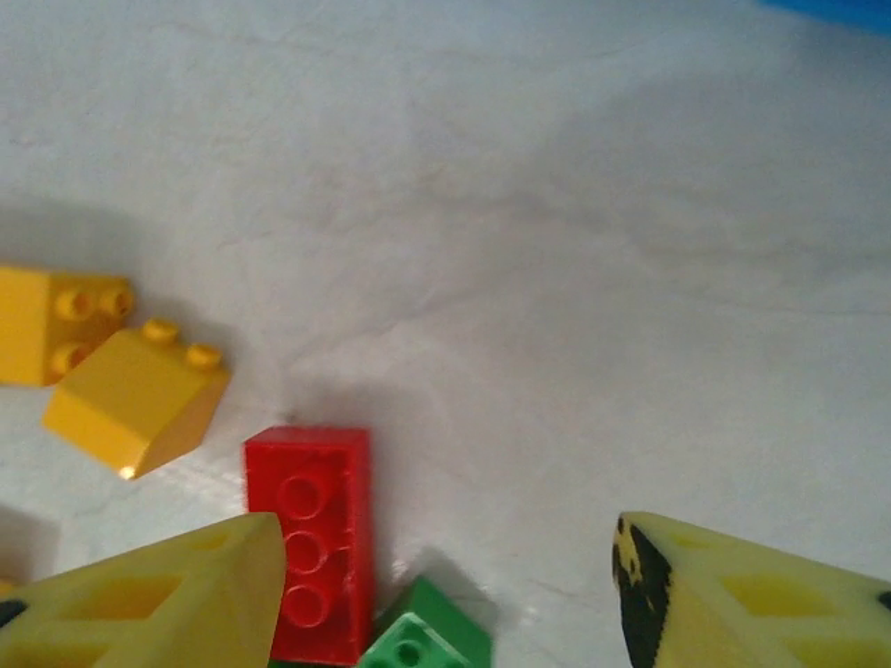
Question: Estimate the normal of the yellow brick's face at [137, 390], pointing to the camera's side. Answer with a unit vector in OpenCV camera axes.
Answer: (0.29, -0.55, -0.78)

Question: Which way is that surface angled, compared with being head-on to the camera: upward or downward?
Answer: Up

